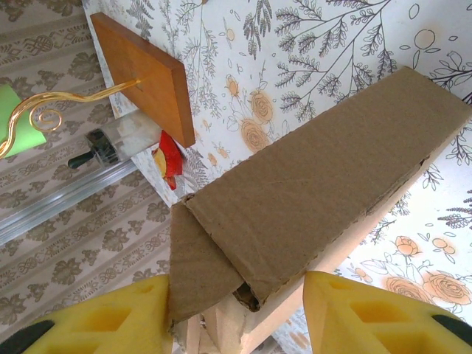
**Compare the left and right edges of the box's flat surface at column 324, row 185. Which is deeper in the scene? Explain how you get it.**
Normal (right, down, forward): [0.08, -0.56, -0.82]
Result: right

